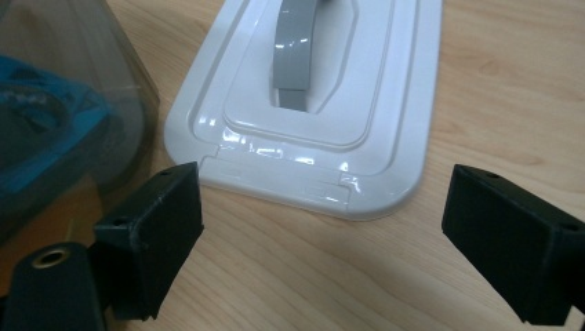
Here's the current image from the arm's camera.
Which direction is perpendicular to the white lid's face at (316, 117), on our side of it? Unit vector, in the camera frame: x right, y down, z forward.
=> [-0.10, -0.41, -0.91]
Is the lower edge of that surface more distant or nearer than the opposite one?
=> nearer
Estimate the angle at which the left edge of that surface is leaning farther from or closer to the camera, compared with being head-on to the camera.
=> 2 deg farther from the camera
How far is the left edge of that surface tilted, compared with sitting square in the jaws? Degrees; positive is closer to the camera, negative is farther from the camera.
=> -6
